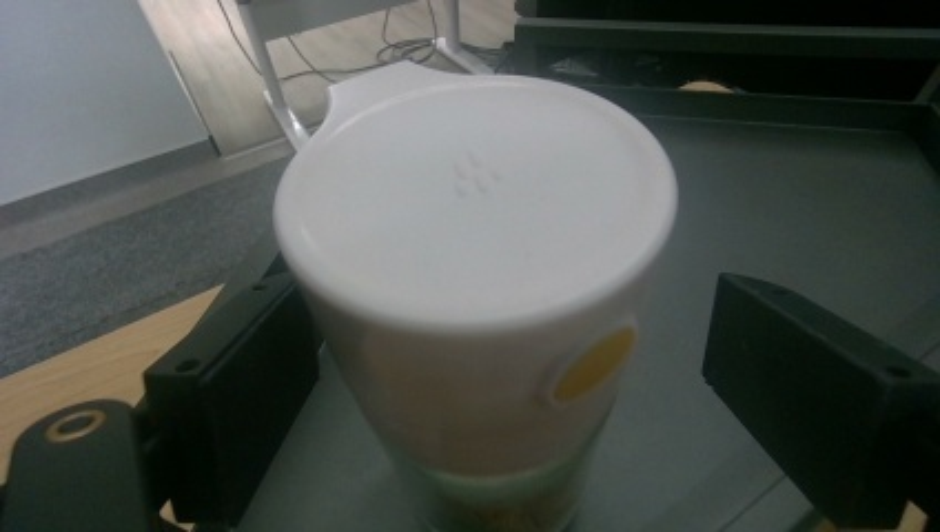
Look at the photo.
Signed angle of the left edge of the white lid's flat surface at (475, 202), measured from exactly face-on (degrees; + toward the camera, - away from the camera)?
-4

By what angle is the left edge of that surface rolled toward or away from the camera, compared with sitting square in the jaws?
away from the camera by 3 deg

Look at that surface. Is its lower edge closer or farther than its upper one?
closer

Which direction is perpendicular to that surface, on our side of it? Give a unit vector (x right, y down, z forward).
x=-0.05, y=-0.65, z=-0.76

